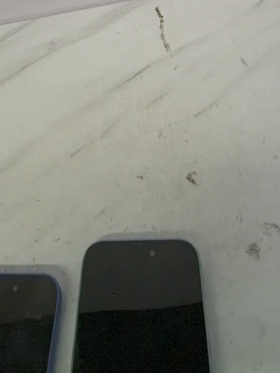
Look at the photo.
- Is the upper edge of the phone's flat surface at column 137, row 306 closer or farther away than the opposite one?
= Farther away
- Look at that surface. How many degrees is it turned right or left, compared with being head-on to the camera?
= 8° left
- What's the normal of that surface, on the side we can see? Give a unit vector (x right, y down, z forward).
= (-0.13, -0.51, -0.85)
